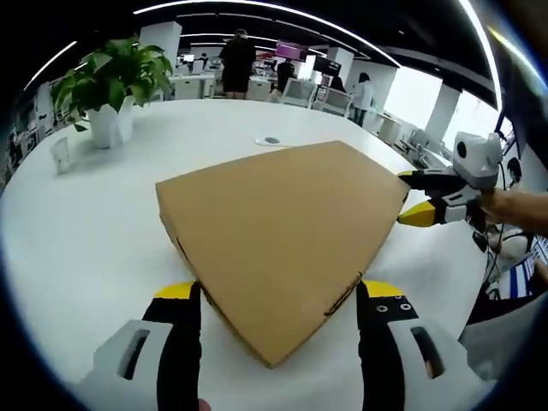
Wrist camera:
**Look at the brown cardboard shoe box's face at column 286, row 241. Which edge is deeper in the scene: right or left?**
the right edge

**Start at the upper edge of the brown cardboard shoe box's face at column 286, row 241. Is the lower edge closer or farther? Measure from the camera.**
closer

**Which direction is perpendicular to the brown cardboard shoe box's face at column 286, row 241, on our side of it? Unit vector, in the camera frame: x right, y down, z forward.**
x=0.17, y=-0.73, z=-0.66

